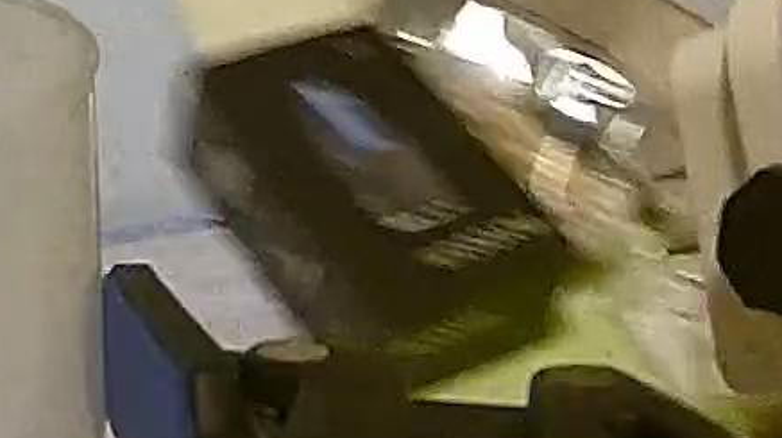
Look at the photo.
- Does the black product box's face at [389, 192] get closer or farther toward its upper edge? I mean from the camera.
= Farther
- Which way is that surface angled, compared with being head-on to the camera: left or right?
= Right
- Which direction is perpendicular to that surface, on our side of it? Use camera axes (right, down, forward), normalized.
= x=0.23, y=-0.67, z=-0.71
